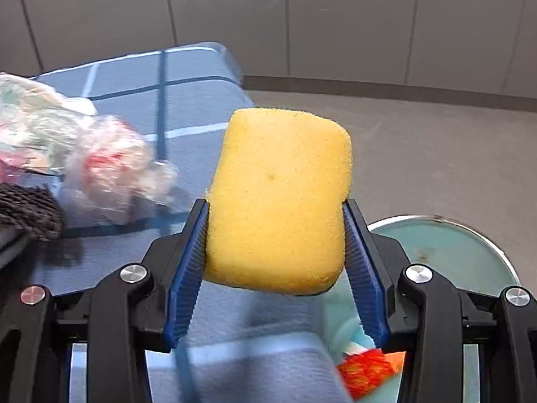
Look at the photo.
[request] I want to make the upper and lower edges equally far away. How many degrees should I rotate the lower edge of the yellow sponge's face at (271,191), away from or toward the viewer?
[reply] turn it 30° away from the viewer
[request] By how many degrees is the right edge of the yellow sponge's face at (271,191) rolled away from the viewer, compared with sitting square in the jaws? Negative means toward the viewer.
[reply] -2
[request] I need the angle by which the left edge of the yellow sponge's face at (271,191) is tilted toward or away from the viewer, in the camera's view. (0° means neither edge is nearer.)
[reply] 3° away
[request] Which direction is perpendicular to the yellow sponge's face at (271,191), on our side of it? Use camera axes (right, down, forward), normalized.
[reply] (-0.05, -0.47, -0.88)
